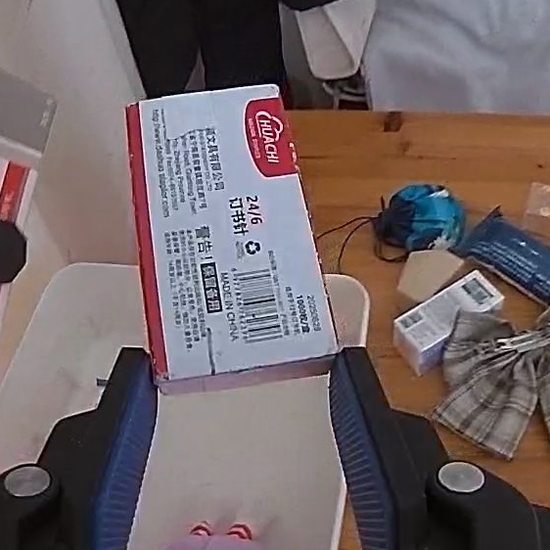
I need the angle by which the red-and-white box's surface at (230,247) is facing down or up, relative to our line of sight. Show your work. Normal (right, down, forward): x=0.01, y=-0.33, z=-0.94
Result: 22 deg up
